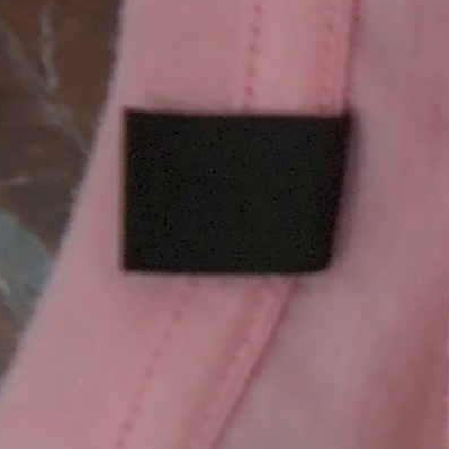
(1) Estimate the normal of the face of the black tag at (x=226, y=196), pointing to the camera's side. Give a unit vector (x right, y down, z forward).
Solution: [-0.34, 0.12, -0.93]
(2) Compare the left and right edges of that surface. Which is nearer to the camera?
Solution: The right edge
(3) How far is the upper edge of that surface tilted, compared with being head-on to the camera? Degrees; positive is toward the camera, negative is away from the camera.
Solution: 5
